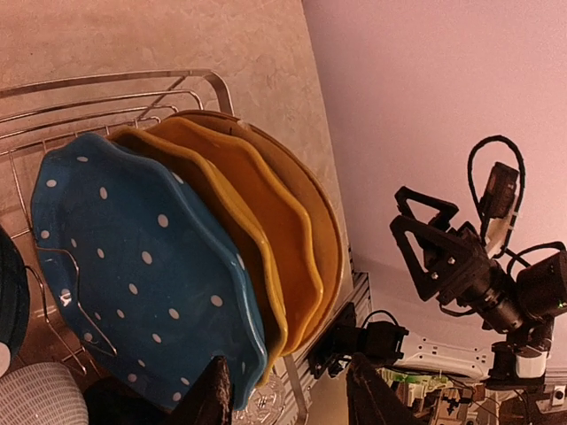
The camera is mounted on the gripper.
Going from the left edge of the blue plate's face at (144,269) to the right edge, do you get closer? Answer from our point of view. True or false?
True
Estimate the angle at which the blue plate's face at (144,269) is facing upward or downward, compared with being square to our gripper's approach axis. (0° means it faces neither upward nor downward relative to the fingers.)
Up by 7°
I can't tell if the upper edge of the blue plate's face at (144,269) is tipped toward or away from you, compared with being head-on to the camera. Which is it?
Toward
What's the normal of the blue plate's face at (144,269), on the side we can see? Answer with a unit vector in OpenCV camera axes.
x=-0.35, y=0.31, z=-0.88
